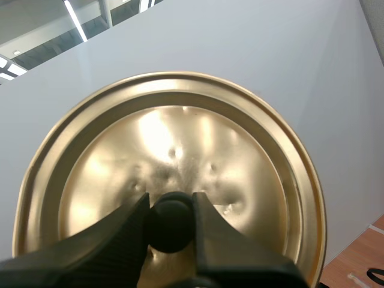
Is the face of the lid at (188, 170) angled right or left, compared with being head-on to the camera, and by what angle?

0°

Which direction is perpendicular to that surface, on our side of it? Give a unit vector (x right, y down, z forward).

x=0.01, y=-0.13, z=-0.99

